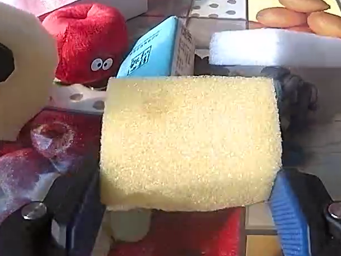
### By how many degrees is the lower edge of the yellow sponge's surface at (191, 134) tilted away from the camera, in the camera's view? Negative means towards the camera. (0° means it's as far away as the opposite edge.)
-20

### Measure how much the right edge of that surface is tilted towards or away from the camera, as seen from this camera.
4 degrees towards the camera

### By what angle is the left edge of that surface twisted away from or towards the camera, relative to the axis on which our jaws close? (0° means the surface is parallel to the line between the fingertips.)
4 degrees away from the camera

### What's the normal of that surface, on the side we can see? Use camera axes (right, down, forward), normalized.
[-0.12, -0.35, -0.93]

